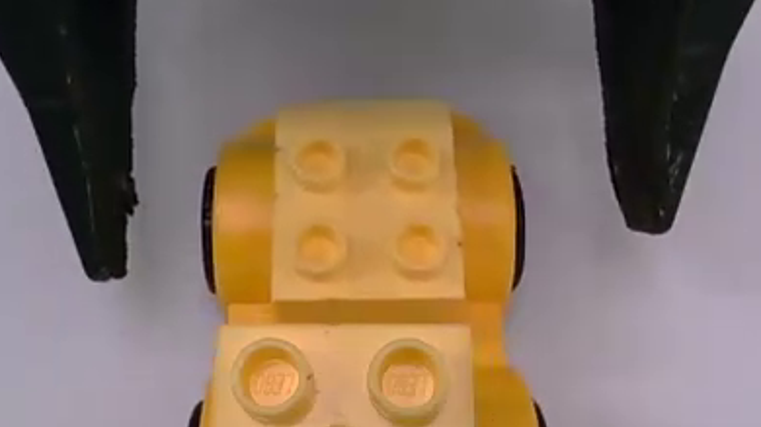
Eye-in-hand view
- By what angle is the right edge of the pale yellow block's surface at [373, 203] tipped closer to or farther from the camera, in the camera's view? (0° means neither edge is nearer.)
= Farther by 3°.
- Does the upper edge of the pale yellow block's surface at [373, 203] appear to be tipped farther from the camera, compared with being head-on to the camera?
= Yes.
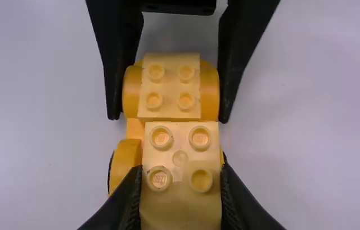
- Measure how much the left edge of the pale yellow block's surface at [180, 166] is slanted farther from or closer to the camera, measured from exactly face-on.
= Farther by 1°.
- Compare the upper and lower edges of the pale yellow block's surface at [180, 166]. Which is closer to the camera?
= Lower.
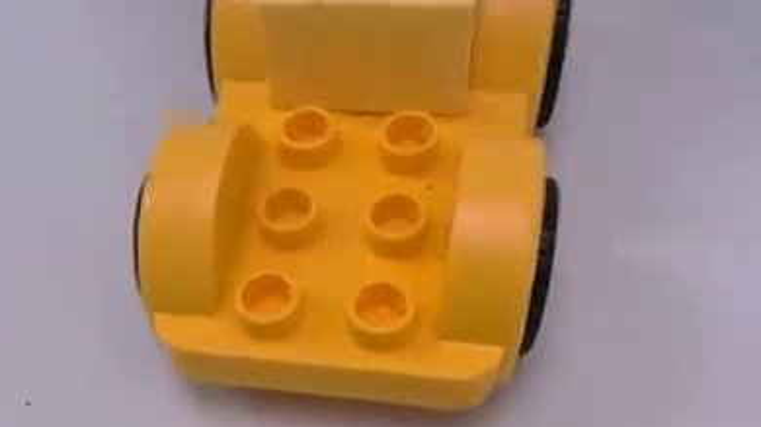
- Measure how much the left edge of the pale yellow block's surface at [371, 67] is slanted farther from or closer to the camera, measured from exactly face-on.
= Farther by 8°.
